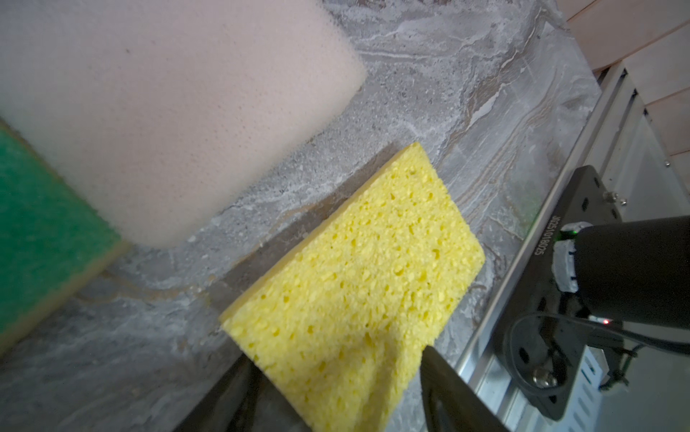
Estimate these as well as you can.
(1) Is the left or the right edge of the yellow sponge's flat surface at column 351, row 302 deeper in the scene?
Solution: right
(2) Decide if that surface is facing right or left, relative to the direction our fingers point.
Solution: right
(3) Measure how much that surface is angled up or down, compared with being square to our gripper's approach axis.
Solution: up by 36 degrees
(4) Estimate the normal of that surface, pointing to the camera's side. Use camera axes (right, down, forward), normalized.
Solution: x=0.44, y=-0.17, z=-0.88
